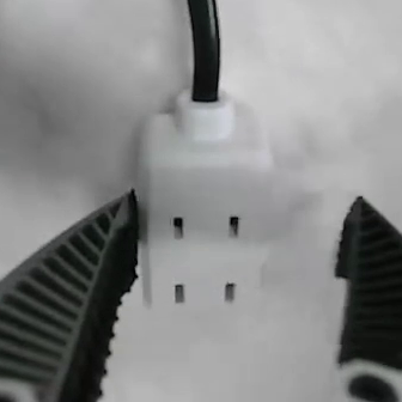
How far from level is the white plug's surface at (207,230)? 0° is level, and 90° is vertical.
3 deg

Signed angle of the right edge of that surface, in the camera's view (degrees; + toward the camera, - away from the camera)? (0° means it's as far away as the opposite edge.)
-4

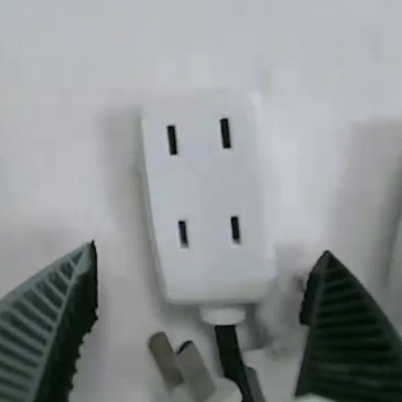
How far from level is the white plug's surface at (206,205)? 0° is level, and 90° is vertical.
3 deg

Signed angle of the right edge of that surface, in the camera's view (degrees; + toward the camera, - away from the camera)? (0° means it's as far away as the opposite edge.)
3

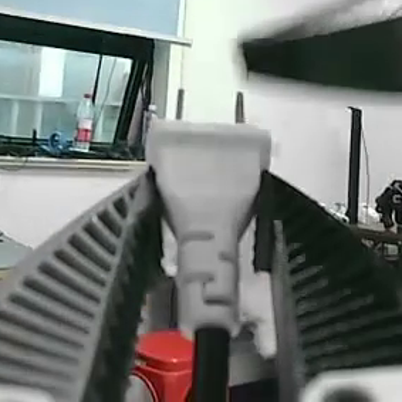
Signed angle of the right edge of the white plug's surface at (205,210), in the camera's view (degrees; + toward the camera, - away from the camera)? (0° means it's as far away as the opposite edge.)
-1

